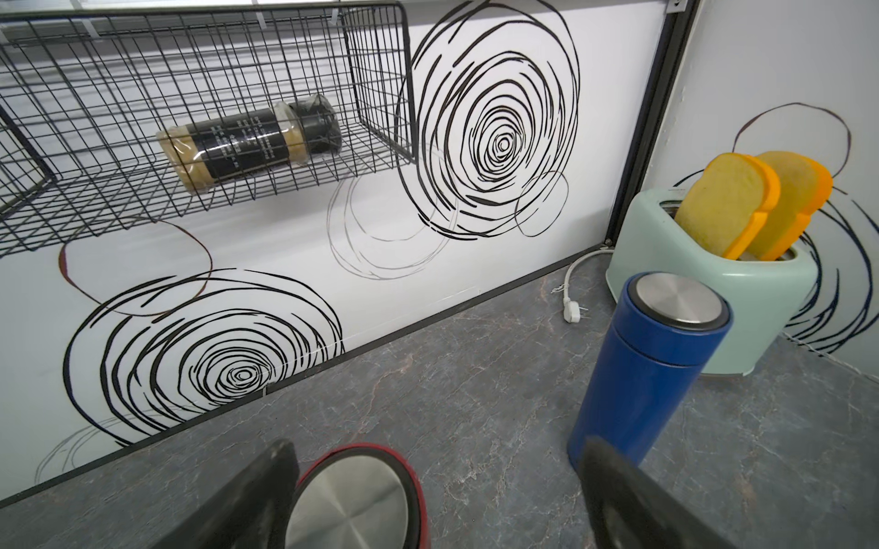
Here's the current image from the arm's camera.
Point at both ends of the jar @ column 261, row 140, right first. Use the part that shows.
column 338, row 119 and column 170, row 164

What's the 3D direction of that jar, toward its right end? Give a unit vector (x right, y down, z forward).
(0.80, -0.43, 0.42)

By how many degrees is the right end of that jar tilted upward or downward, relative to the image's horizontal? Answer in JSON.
{"direction": "up", "degrees": 15}

